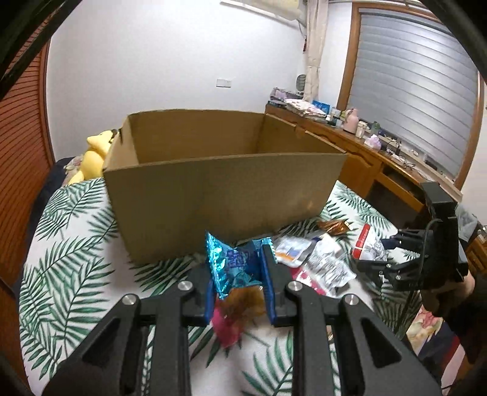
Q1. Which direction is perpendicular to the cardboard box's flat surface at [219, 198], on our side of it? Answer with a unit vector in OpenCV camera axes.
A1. (0.46, 0.60, -0.65)

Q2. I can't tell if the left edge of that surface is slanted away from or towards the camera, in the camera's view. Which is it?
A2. Towards

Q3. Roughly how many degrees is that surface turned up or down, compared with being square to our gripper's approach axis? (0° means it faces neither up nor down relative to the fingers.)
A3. 28° down

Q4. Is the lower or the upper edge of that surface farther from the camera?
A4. Lower

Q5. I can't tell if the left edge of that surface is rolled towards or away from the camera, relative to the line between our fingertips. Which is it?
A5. Towards

